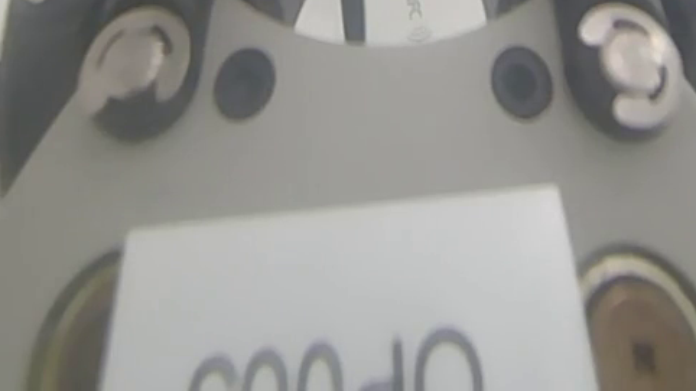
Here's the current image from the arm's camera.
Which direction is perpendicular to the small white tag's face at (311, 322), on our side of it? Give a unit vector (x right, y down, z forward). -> [-0.08, -0.28, -0.96]
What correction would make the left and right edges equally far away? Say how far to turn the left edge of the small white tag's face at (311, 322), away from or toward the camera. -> Turn it 7° toward the camera
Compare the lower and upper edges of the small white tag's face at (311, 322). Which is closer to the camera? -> Lower
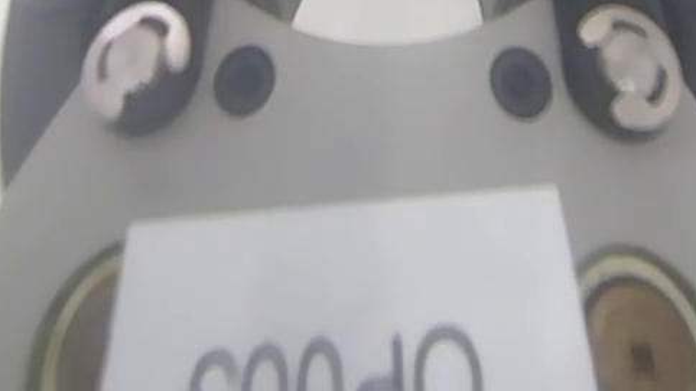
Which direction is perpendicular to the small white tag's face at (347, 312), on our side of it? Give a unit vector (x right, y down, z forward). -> [-0.06, -0.38, -0.92]
